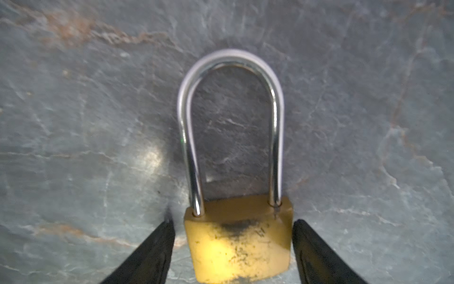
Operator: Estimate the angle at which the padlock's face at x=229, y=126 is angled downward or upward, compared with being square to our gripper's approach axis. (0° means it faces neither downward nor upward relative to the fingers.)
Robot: 5° up
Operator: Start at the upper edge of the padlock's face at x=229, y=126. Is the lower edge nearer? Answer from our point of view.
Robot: no
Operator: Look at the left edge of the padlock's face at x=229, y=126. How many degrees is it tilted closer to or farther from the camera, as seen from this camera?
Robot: 5° closer
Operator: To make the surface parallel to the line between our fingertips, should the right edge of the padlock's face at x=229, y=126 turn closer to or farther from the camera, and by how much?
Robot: turn it 4° closer to the camera
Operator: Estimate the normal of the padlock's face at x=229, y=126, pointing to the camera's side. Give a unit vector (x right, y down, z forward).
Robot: [0.07, 0.37, -0.93]
